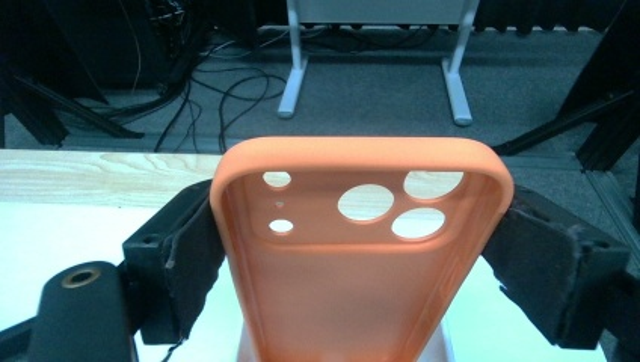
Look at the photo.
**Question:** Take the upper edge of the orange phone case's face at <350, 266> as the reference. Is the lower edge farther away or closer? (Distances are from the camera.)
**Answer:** Farther away

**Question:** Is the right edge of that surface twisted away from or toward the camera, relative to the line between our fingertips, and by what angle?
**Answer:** 0°

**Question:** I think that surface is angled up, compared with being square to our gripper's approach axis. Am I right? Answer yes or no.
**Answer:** No

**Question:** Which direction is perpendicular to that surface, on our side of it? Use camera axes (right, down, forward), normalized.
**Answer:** (0.00, 0.59, -0.81)

